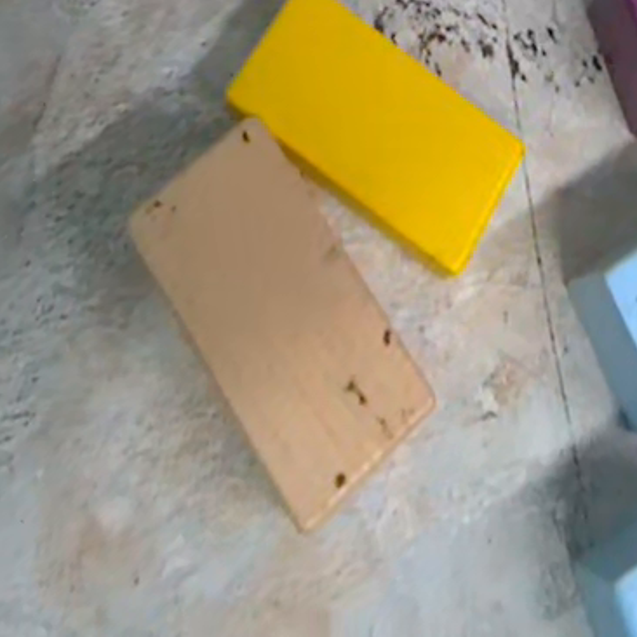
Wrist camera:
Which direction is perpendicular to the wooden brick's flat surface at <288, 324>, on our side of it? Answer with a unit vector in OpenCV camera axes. x=0.04, y=-0.02, z=-1.00
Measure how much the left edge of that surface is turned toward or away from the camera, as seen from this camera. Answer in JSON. {"direction": "toward", "degrees": 1}
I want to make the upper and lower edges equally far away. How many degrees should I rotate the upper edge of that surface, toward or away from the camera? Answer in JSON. {"turn": "toward", "degrees": 1}
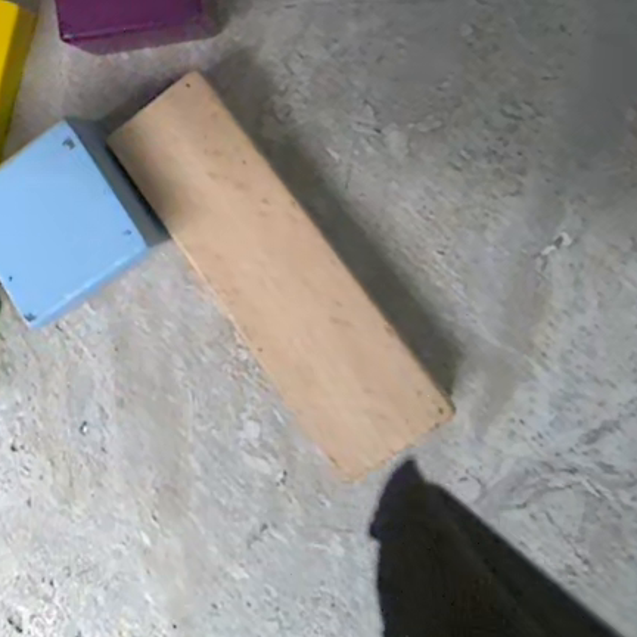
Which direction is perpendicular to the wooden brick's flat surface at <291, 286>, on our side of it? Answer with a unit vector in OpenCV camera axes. x=-0.04, y=0.14, z=-0.99
